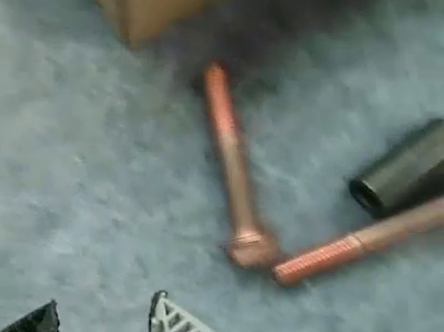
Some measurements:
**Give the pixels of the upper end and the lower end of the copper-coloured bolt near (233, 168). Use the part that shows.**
(211, 65) and (255, 267)

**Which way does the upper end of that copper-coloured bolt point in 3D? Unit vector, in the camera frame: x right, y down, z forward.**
x=-0.22, y=-0.96, z=0.18

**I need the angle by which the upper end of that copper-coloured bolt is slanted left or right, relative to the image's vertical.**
13° left

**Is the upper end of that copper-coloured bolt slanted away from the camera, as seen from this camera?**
Yes

